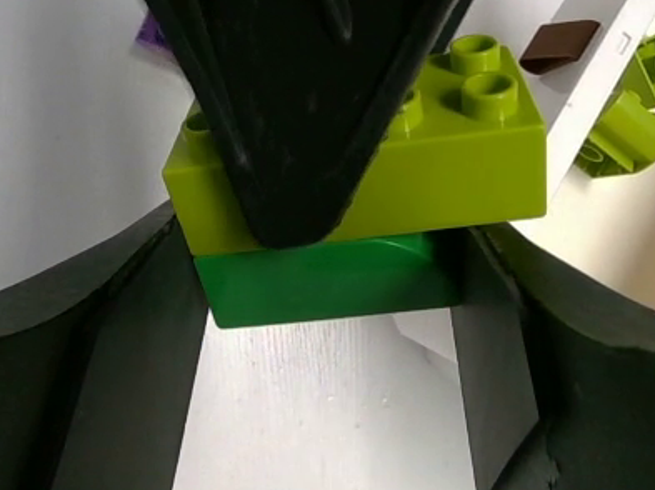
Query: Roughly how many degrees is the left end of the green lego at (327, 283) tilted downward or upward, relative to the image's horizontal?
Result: 6° downward
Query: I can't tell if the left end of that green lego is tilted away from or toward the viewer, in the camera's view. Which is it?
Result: away from the viewer
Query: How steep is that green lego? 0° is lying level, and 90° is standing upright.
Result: 20°
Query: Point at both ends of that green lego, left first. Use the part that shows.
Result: (196, 297) and (455, 269)
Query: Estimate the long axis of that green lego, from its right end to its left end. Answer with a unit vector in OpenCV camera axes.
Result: [-0.98, 0.11, 0.14]
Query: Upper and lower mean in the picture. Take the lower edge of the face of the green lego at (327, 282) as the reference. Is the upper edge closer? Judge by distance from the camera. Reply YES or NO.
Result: YES
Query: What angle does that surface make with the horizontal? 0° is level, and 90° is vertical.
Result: 43°
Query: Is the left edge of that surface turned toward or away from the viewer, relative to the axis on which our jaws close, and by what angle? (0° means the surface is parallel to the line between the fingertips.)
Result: 1° toward the viewer
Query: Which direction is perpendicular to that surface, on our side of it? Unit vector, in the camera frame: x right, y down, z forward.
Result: [-0.03, 0.70, -0.72]
